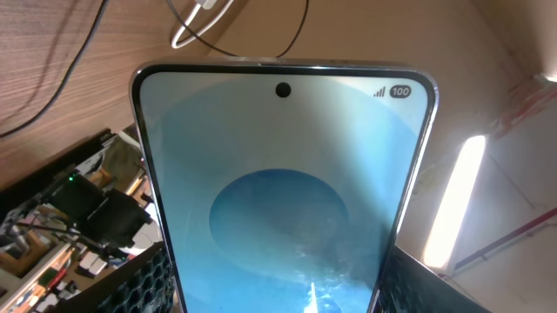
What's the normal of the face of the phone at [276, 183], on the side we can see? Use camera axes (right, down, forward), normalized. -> x=-0.01, y=0.42, z=-0.91
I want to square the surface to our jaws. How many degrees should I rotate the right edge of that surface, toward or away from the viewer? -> 0°.
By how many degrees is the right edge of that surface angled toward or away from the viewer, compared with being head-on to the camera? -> 1° toward the viewer.
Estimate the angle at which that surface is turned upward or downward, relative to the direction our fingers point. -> 1° upward.
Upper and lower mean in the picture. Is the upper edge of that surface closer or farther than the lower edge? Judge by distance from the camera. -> Closer.
